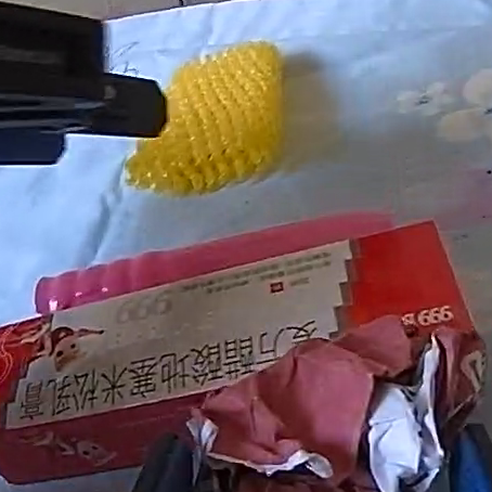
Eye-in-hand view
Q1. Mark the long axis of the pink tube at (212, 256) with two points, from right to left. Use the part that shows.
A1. (392, 217) and (32, 298)

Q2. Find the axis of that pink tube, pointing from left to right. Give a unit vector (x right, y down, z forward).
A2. [0.96, -0.21, -0.20]

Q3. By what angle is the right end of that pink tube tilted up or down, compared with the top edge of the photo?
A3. 13 deg up

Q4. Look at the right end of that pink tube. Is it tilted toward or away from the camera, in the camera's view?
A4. toward the camera

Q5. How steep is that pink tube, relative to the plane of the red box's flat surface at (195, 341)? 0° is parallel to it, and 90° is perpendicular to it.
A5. 0 deg

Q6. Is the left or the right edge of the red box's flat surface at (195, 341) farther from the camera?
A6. the left edge

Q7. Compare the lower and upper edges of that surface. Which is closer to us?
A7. the lower edge

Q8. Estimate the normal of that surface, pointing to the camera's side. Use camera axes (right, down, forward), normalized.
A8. [-0.29, -0.72, -0.64]

